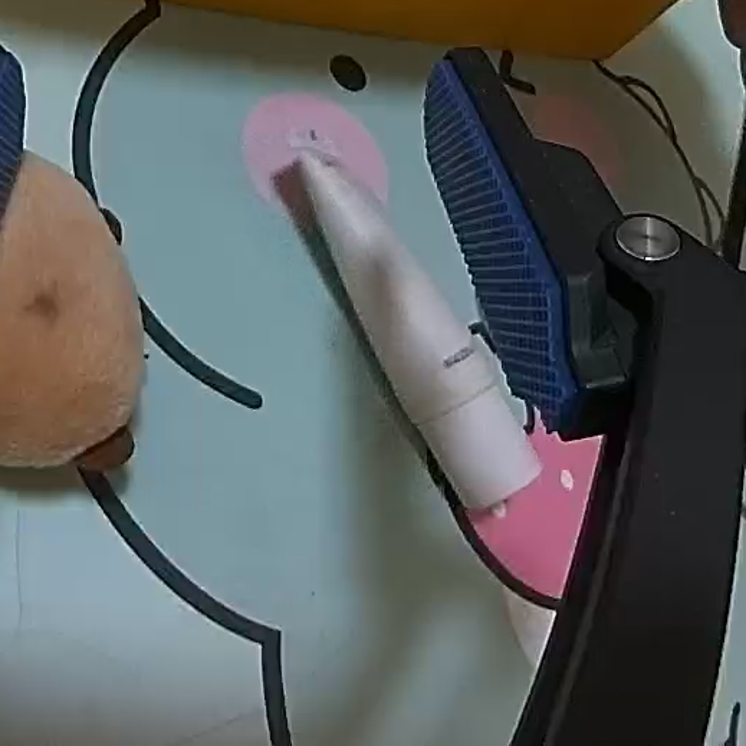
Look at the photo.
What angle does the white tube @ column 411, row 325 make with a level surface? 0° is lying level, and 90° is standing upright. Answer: 2 degrees.
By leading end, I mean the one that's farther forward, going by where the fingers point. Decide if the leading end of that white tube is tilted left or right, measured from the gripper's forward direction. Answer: Left.
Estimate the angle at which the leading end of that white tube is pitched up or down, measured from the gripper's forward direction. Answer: Up by 34 degrees.
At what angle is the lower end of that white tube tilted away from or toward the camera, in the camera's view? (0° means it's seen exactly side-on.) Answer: Toward the camera by 3 degrees.
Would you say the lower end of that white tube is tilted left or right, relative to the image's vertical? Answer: Right.
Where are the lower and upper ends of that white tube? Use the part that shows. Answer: column 512, row 496 and column 310, row 149
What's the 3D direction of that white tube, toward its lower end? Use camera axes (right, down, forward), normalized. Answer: [0.48, 0.88, -0.02]
